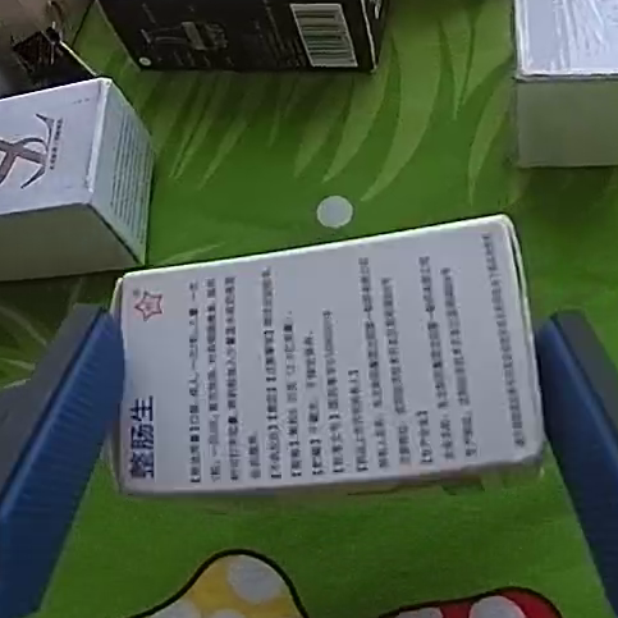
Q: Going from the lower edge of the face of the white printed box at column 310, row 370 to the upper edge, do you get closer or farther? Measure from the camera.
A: farther
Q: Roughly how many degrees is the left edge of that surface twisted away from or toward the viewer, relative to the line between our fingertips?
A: 11 degrees away
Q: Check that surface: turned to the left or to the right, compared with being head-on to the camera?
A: left
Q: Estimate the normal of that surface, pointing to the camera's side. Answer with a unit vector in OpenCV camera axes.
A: x=-0.21, y=-0.34, z=-0.92
